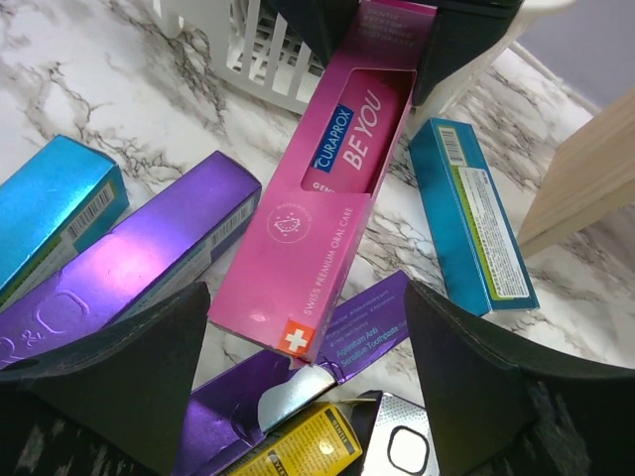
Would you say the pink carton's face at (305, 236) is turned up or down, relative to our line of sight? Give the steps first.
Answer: Normal (right, down, forward): (-0.06, -0.39, -0.92)
Result: up
